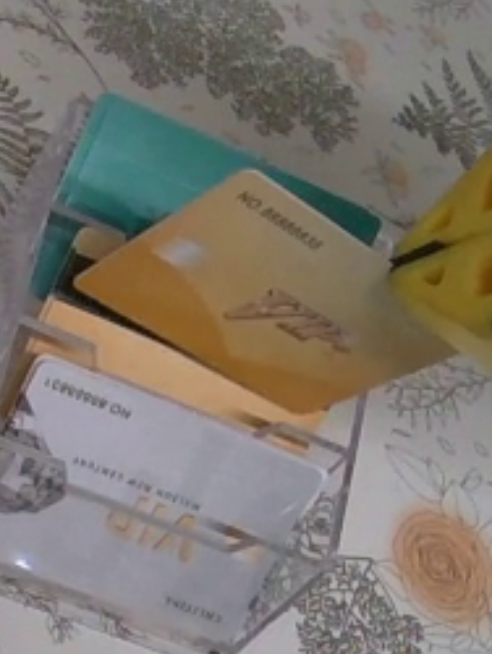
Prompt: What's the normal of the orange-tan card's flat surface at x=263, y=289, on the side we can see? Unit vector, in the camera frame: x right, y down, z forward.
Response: (-0.12, 0.73, -0.68)

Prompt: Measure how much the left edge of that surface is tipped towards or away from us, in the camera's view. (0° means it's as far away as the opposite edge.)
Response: 9° away from us

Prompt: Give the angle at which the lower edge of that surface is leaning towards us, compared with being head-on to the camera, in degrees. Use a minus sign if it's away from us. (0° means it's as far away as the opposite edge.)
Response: -45

